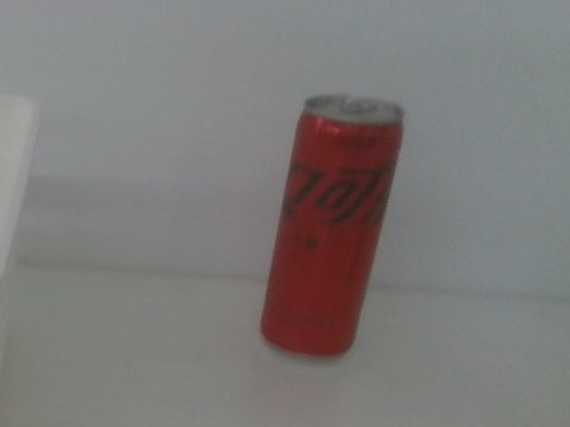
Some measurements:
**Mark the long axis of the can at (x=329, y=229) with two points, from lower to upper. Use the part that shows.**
(x=301, y=354) and (x=360, y=97)

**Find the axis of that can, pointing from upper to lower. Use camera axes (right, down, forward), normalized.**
[-0.15, 0.89, 0.43]

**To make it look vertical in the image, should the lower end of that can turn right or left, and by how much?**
Turn it right by 13 degrees

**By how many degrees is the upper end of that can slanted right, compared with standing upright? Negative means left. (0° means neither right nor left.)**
0

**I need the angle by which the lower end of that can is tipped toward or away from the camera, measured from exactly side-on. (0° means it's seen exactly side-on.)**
Away by 27 degrees

